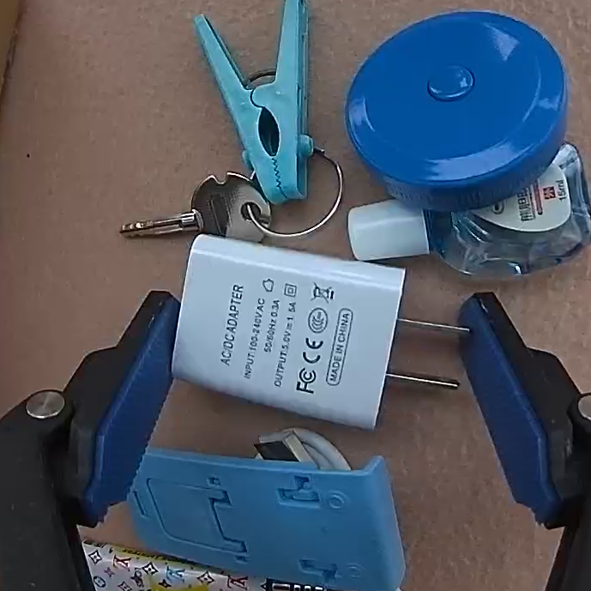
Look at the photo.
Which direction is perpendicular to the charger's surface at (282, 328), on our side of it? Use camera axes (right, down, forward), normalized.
x=-0.21, y=0.07, z=-0.98
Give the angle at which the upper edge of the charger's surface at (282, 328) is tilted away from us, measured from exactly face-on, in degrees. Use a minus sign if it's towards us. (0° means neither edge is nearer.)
-8
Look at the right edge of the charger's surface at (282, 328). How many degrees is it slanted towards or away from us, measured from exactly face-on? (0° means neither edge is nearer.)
13° towards
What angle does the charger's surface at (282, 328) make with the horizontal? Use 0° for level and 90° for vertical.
0°
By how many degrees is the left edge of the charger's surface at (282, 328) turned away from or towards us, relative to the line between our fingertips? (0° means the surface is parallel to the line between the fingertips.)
10° away
